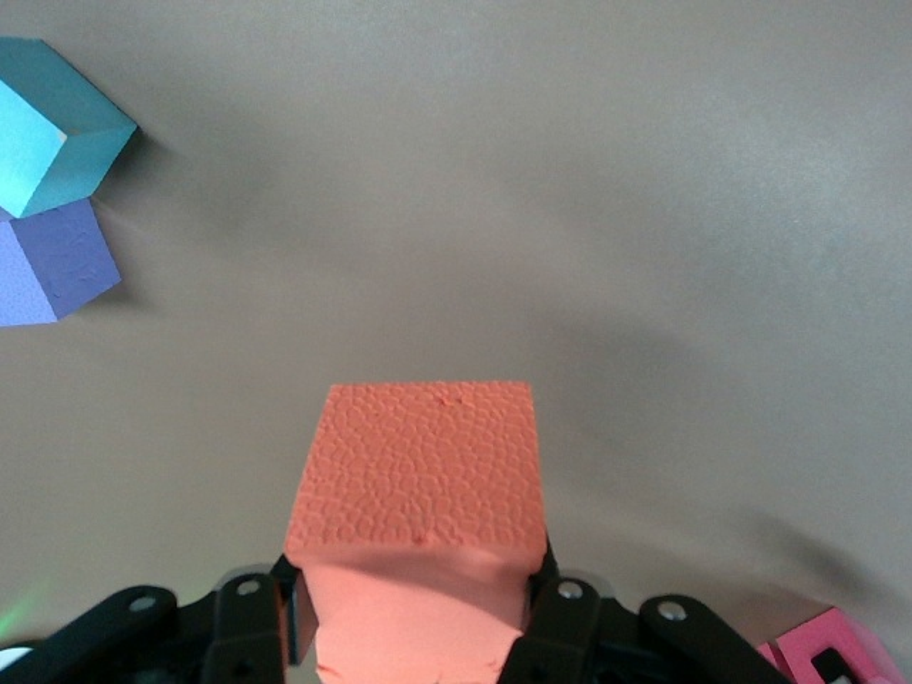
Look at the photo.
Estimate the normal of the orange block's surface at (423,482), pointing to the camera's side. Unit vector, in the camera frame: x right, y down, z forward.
x=-0.02, y=-0.83, z=-0.56
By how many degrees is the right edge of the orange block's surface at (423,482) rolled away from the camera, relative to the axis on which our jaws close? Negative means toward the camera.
0
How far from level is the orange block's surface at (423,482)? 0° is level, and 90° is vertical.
83 degrees
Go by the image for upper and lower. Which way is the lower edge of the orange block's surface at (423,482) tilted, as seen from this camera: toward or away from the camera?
Toward
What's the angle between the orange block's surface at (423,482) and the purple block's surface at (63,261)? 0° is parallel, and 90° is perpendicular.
84 degrees
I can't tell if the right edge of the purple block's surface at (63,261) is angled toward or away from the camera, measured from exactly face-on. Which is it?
Away
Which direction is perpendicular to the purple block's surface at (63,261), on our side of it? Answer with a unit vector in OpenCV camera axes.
x=0.99, y=-0.06, z=-0.13
